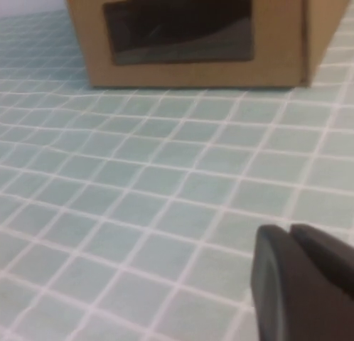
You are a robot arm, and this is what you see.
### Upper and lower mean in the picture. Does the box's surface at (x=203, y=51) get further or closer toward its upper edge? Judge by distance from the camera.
closer

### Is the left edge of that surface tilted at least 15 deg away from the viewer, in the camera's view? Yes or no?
yes

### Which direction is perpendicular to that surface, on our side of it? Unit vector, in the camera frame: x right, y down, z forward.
(-0.44, 0.60, -0.67)

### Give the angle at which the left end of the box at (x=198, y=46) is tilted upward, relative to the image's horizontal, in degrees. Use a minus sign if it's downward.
1

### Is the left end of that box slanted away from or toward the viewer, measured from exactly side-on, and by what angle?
away from the viewer by 27 deg

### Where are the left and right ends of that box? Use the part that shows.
(x=68, y=45) and (x=342, y=48)

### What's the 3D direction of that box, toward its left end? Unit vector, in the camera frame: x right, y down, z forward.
(-0.89, -0.17, 0.43)

